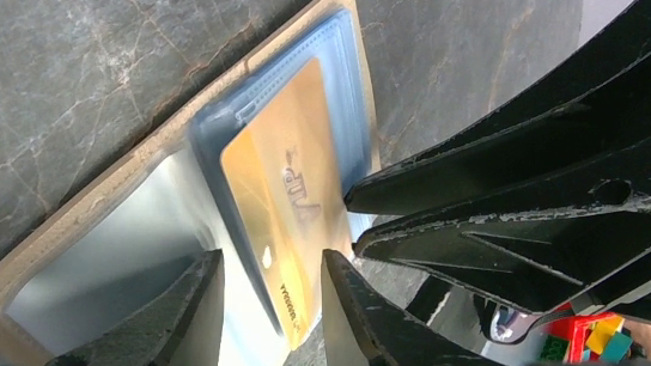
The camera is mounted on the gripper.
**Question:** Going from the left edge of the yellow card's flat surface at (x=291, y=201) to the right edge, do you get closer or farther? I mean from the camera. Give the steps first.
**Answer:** Normal (right, down, forward): [0.85, 0.17, -0.50]
Result: Farther.

